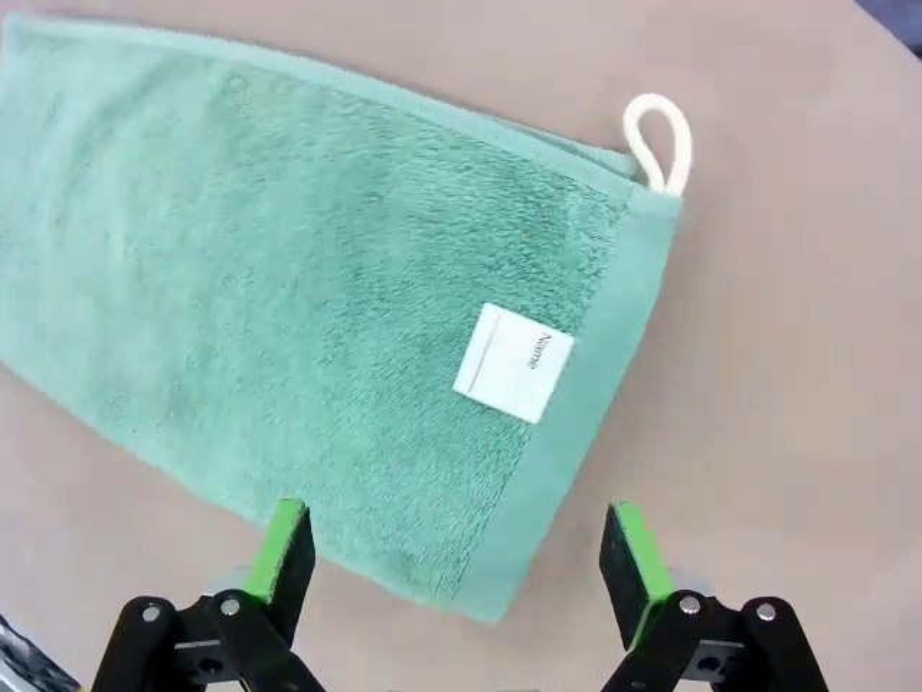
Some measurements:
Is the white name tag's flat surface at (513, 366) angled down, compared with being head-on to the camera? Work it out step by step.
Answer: Normal (right, down, forward): [-0.12, 0.20, -0.97]
Result: Yes.
